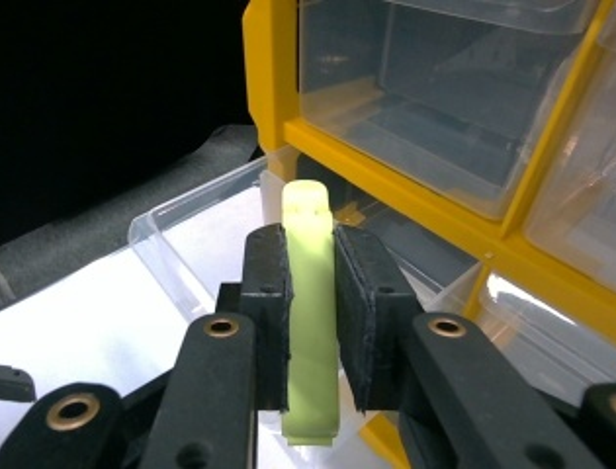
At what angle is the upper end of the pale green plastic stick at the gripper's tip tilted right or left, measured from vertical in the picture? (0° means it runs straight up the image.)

2 deg left

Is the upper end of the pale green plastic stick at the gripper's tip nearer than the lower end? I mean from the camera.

no

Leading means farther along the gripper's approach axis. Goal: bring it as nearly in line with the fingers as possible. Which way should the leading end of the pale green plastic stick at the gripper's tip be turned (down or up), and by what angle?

turn it 51 deg down

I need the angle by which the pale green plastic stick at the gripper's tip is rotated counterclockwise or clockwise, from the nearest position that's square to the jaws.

1 deg counterclockwise

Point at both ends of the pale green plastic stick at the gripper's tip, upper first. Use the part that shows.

(x=307, y=180) and (x=317, y=444)

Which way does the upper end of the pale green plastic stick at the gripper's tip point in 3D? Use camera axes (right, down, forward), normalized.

(-0.04, -0.93, 0.36)

